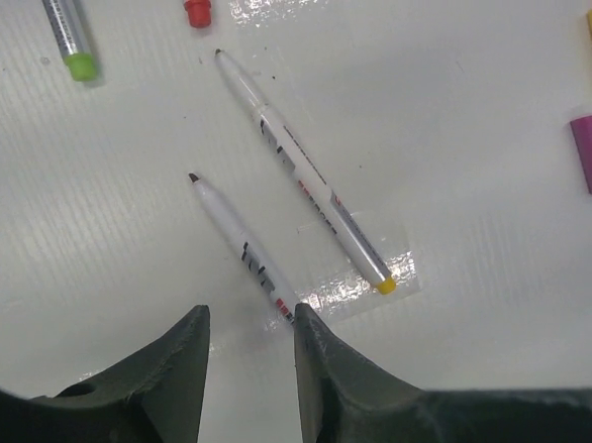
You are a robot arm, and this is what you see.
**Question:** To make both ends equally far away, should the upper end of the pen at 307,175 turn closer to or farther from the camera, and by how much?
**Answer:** turn it farther from the camera by 7 deg

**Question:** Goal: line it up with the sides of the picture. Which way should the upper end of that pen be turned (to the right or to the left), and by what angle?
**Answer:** turn it right by 35 deg

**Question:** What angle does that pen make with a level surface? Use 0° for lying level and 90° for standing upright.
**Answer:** 1 deg

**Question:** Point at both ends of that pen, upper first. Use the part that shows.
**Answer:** 217,50 and 390,292

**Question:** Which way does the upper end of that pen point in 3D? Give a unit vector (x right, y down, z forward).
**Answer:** x=-0.58, y=-0.79, z=-0.18

